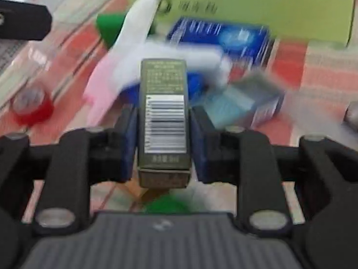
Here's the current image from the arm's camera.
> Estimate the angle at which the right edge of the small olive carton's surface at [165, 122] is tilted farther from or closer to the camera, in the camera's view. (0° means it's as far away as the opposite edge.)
7° closer to the camera
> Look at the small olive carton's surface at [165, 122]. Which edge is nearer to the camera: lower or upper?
the lower edge
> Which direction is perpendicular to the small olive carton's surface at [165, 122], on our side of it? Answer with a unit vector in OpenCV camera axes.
x=-0.08, y=-0.48, z=-0.87
